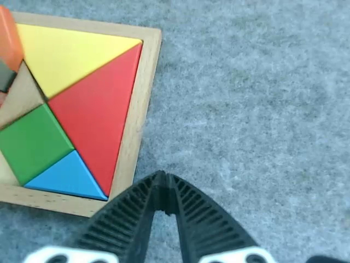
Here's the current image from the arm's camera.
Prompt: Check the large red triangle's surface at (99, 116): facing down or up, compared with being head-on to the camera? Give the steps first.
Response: Normal (right, down, forward): x=-0.03, y=-0.24, z=-0.97
Result: up

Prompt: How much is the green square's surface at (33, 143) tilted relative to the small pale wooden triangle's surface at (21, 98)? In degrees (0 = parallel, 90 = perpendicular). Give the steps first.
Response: Normal (right, down, forward): x=-0.05, y=-0.24, z=-0.97
Other normal: x=-0.08, y=-0.25, z=-0.97
Result: 1 deg

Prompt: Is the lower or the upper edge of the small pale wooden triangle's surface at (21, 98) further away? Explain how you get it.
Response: Normal (right, down, forward): x=-0.08, y=-0.25, z=-0.97
Result: upper

